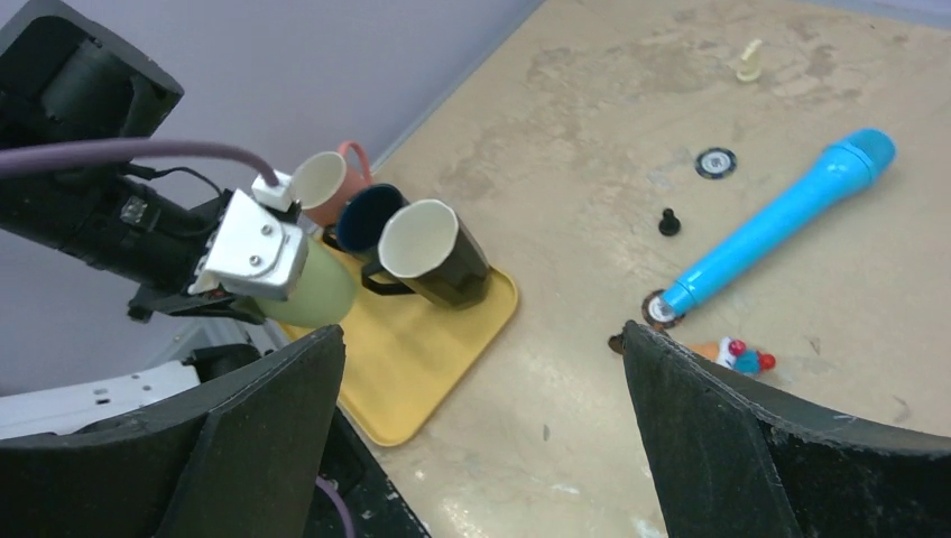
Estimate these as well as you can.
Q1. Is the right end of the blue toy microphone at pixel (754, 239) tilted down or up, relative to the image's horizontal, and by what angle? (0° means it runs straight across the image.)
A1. Up by 38 deg.

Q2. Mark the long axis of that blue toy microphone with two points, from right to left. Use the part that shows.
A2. (888, 136) and (647, 322)

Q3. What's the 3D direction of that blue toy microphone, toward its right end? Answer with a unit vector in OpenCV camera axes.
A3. (0.78, -0.62, -0.08)

